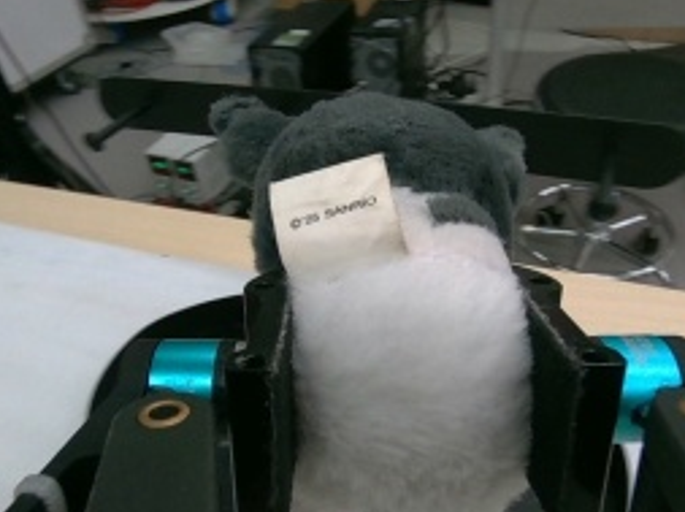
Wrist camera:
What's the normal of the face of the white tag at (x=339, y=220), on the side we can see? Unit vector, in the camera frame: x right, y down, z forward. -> [-0.26, -0.27, -0.93]
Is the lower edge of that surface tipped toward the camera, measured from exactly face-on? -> Yes
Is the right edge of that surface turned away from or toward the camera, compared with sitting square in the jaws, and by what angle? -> 16 deg toward
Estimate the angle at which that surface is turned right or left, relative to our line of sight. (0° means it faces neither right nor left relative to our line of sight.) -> 16 deg left
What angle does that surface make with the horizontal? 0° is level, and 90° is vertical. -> 36 deg
